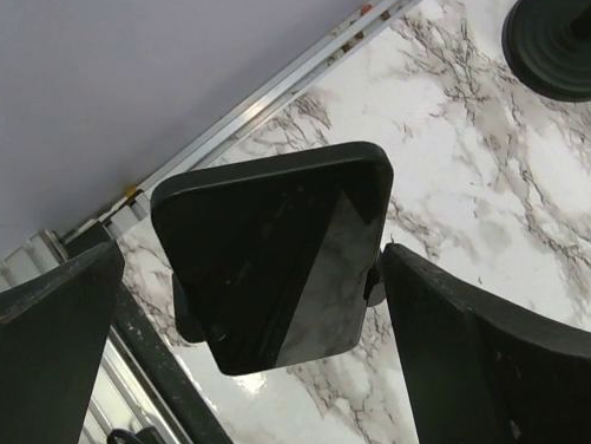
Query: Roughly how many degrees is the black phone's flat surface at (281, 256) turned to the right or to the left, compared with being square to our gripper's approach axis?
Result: right by 11°
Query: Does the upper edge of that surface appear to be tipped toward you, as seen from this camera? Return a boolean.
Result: true
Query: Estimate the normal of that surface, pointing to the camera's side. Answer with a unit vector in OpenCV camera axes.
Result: (0.22, 0.77, -0.60)
